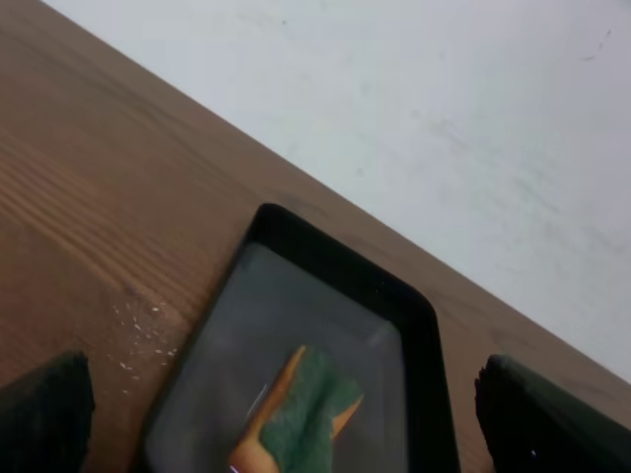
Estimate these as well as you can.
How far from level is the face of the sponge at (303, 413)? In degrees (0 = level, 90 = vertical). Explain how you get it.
Normal (right, down, forward): [0.49, -0.71, -0.51]
Up: [0.52, -0.71, -0.47]
Result: 3°
